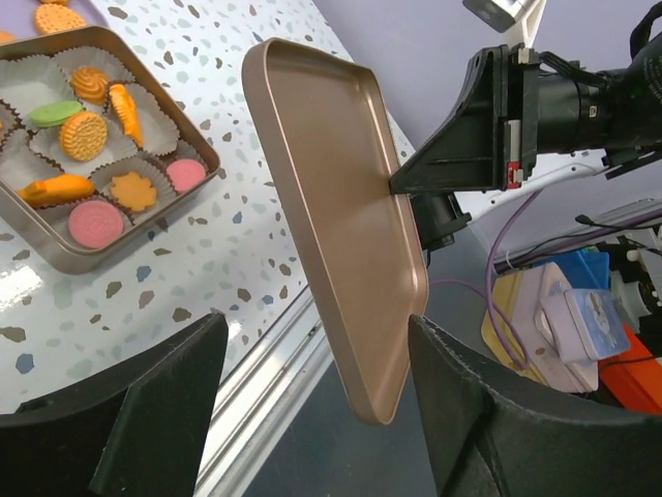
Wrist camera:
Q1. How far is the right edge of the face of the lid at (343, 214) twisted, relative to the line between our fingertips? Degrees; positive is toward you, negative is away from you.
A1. -62

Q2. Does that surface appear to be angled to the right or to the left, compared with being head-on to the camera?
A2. To the right

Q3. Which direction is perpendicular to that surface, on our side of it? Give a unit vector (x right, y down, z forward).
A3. x=0.89, y=-0.22, z=-0.41

